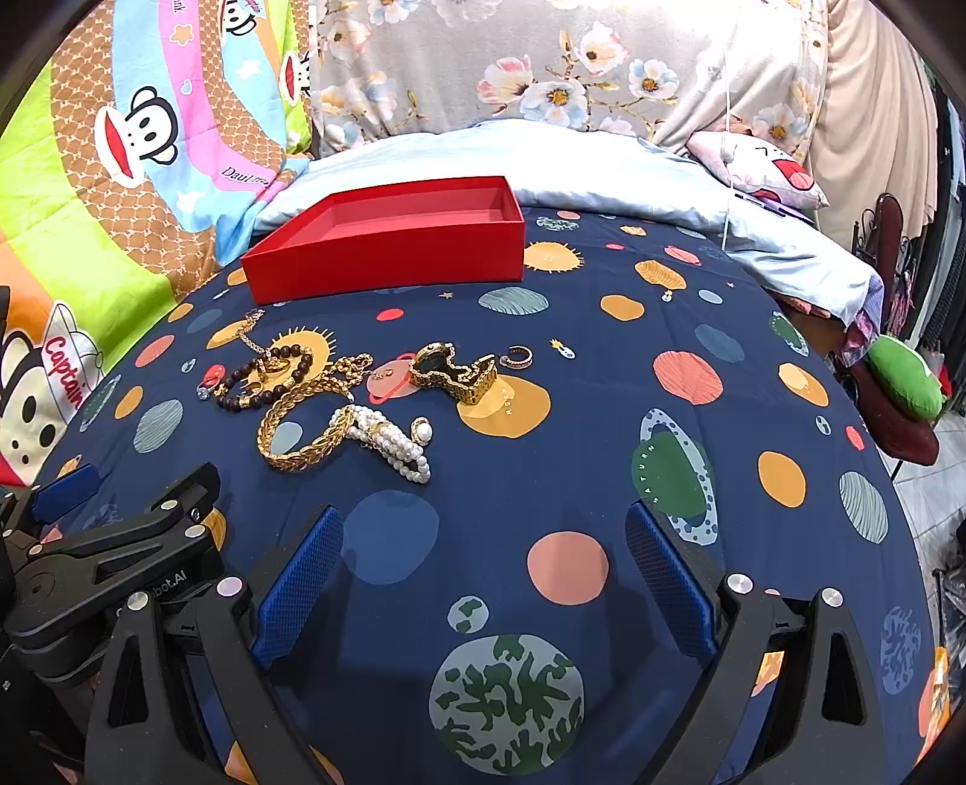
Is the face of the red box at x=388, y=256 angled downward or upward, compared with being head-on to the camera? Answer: Down
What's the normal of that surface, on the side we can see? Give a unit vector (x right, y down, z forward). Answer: (0.01, 0.70, -0.71)
